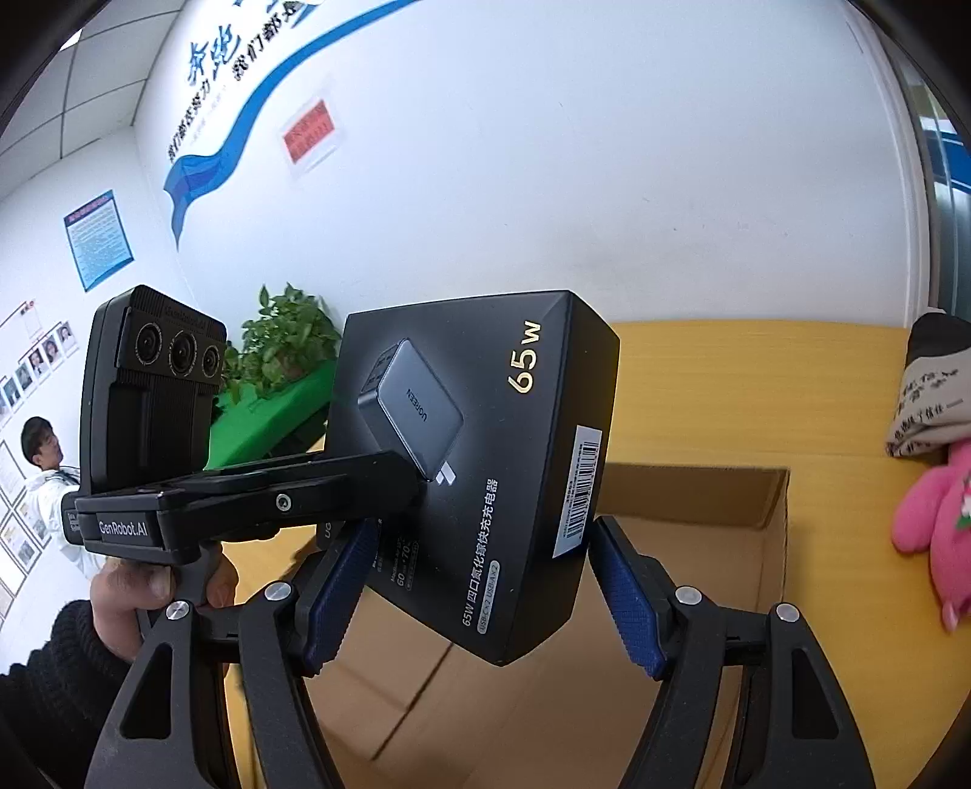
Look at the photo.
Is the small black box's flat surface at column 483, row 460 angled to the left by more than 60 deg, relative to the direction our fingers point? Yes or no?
No.
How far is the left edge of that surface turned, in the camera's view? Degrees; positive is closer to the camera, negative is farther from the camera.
-33
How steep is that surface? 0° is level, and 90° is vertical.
48 deg.
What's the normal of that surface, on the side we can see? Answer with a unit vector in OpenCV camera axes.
(-0.55, -0.14, -0.83)
